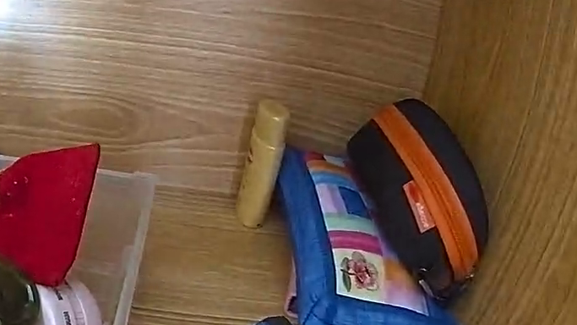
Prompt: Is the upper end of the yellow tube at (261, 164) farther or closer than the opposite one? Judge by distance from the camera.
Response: Closer.

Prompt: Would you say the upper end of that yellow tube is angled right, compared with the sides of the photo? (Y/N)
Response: Y

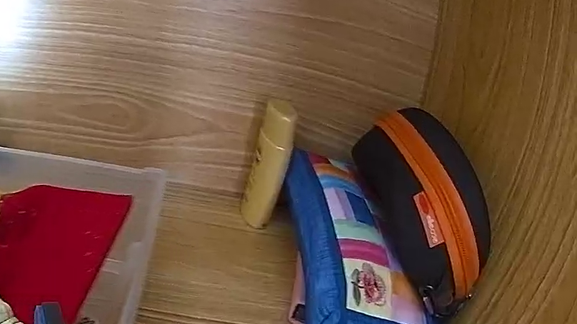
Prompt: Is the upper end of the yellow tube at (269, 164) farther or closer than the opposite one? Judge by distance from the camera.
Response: Closer.

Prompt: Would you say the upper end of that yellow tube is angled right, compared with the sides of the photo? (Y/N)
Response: Y

